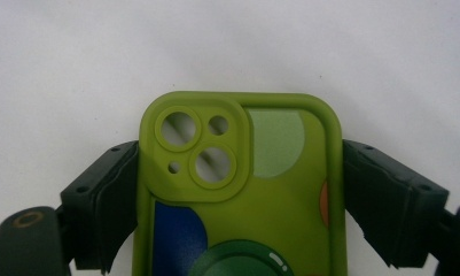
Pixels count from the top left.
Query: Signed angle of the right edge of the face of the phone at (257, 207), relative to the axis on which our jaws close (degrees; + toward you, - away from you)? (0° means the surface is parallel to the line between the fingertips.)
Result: 0
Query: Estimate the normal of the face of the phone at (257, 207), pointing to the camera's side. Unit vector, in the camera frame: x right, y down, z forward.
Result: x=0.06, y=-0.13, z=-0.99
